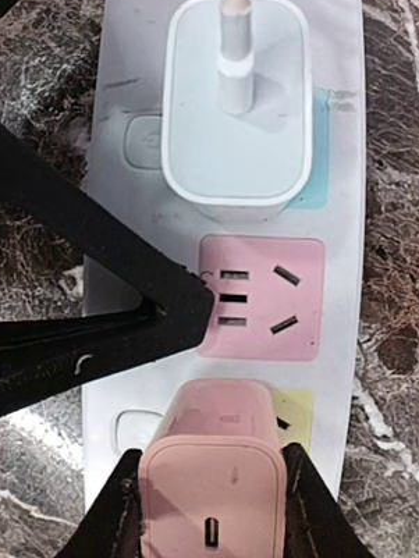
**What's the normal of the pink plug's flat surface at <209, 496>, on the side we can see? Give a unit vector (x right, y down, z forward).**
[-0.08, 0.06, -0.99]

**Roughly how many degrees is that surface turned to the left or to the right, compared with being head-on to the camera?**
To the left by 5 degrees.

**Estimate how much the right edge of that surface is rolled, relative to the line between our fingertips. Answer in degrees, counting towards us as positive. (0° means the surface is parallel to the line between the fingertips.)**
4

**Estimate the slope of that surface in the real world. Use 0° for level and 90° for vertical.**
3 degrees.

